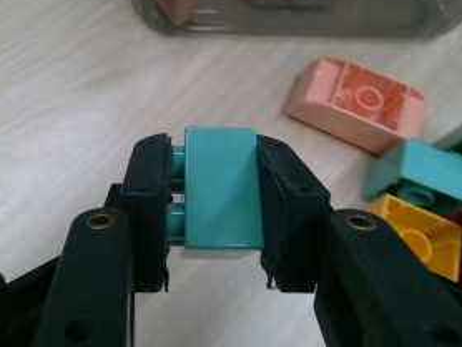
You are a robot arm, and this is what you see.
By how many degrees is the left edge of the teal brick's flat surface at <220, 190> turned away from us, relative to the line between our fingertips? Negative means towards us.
0
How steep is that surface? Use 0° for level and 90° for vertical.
6°
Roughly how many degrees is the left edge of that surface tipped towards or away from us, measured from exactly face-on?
Towards us by 7°
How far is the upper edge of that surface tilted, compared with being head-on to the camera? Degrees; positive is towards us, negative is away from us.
-24
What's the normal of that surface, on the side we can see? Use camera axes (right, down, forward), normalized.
(0.13, -0.45, -0.89)
